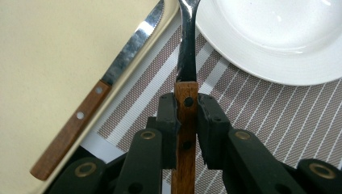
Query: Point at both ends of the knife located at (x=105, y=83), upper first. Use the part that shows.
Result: (x=165, y=2) and (x=36, y=178)
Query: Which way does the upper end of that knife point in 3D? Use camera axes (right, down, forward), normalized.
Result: [0.52, -0.83, 0.22]
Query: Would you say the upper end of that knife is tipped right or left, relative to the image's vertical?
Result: right
